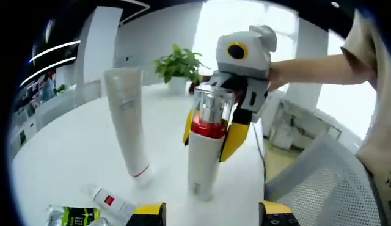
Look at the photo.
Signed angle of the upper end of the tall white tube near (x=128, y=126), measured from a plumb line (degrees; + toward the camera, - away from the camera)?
-3
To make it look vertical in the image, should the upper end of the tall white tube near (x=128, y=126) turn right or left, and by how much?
turn it 10 degrees right
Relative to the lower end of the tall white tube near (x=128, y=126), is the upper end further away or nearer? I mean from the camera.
nearer
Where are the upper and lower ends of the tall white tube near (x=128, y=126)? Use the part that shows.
(x=124, y=67) and (x=143, y=184)
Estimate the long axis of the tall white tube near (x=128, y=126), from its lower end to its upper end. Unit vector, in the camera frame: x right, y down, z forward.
(0.05, -0.96, -0.29)
